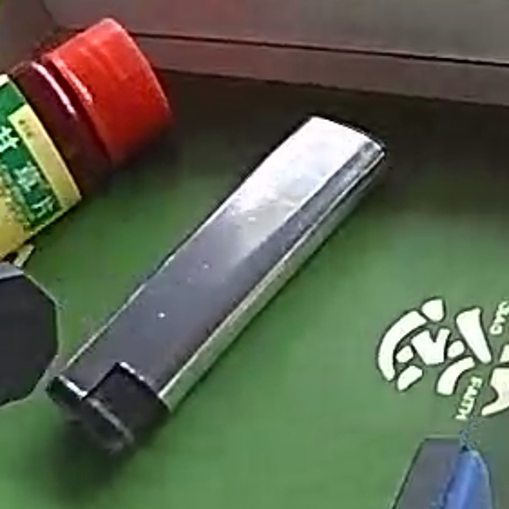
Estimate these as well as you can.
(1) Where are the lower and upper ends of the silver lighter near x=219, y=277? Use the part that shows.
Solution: x=85, y=434 and x=359, y=124
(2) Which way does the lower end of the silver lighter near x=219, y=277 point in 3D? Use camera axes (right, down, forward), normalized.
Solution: [-0.63, 0.69, -0.35]
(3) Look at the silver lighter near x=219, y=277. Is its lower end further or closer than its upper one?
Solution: Closer
